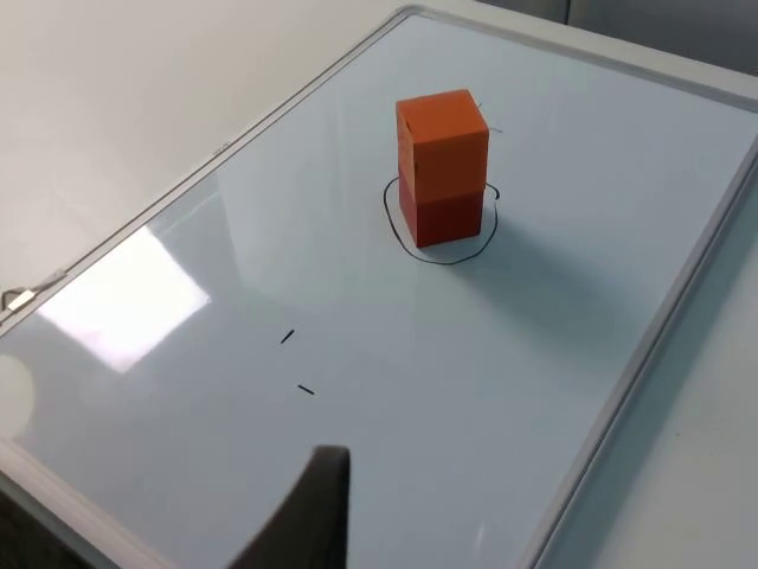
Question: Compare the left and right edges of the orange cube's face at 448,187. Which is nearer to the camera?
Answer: the left edge

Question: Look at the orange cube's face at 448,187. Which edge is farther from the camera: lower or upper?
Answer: the lower edge

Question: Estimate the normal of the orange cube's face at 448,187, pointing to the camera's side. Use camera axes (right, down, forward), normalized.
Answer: [0.20, 0.75, -0.62]

